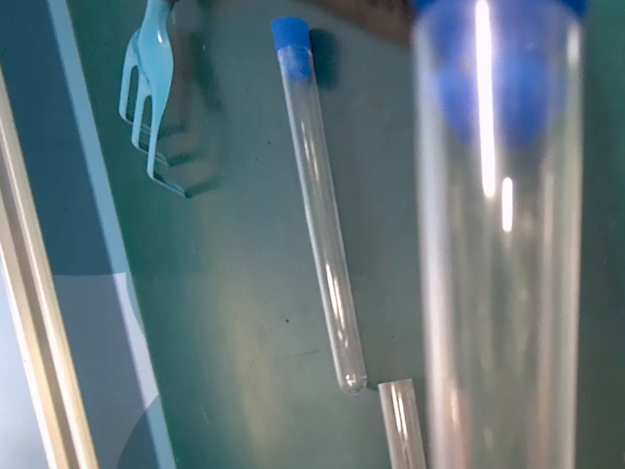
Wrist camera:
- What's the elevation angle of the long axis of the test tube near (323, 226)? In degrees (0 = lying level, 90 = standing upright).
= 0°
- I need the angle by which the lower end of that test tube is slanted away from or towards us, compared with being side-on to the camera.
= 15° towards
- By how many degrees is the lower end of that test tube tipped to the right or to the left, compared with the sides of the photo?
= 10° right
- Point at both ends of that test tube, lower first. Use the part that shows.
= (352, 394) and (287, 17)
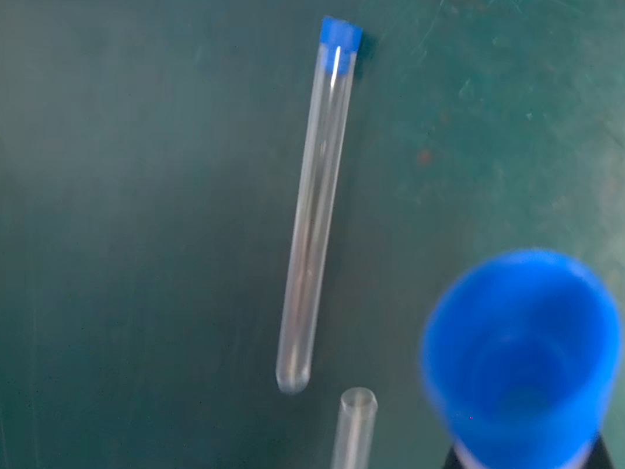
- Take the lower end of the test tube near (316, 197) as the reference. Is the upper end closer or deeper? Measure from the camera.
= Closer
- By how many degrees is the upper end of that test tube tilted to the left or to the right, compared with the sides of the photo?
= 8° right
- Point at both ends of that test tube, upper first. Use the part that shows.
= (343, 21) and (287, 394)
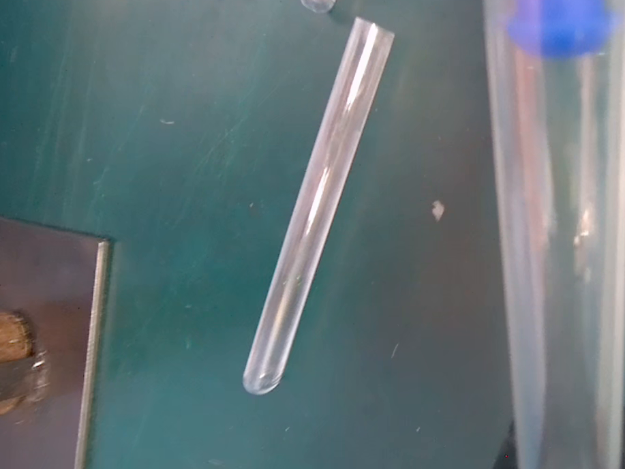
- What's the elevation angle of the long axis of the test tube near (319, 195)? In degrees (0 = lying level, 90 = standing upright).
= 0°
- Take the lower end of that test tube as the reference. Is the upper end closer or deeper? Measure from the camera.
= Closer
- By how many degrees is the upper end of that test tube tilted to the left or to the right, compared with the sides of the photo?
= 18° right
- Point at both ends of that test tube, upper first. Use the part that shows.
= (374, 23) and (255, 393)
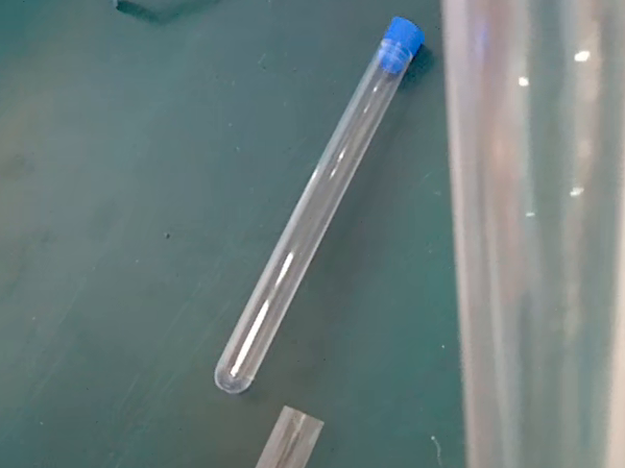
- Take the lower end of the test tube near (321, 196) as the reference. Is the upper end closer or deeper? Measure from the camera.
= Deeper
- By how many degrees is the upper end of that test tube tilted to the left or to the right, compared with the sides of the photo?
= 27° right
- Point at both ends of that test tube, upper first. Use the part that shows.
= (410, 21) and (223, 391)
